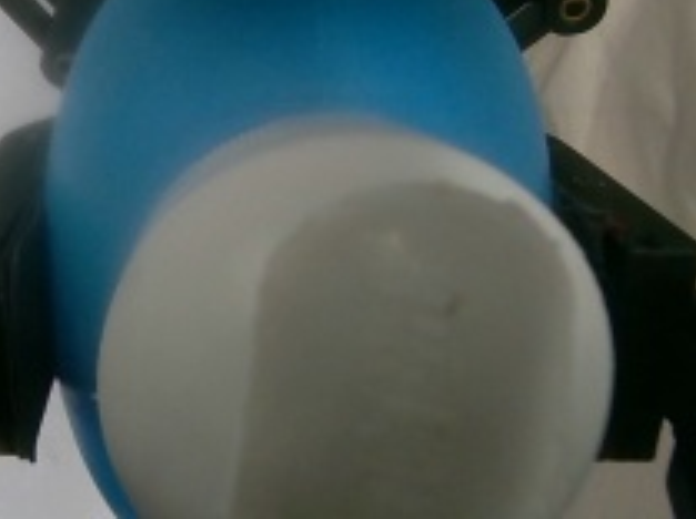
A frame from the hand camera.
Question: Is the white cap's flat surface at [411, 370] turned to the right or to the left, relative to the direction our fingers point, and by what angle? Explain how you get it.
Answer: Normal (right, down, forward): [0.21, 0.27, -0.94]
Fingers: [-0.18, -0.49, 0.85]
Result: Right by 1 deg

